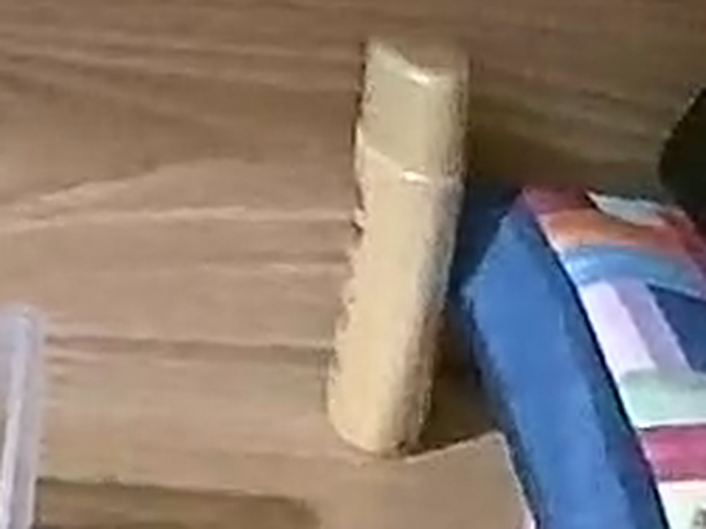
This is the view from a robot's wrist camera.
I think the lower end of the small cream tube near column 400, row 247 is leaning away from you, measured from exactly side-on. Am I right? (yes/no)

yes

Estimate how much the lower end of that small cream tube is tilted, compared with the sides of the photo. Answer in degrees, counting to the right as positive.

-7

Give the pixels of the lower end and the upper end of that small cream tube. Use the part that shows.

column 368, row 454 and column 422, row 39

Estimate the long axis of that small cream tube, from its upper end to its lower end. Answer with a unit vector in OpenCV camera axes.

x=-0.13, y=0.90, z=0.42

